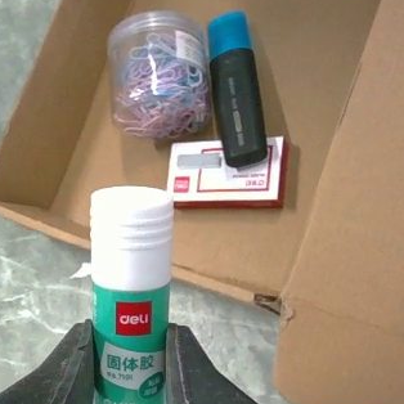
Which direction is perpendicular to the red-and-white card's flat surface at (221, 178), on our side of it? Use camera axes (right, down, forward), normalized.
x=-0.35, y=-0.31, z=-0.88

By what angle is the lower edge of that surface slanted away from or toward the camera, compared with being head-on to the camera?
22° toward

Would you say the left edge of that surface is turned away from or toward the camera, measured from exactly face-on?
Away

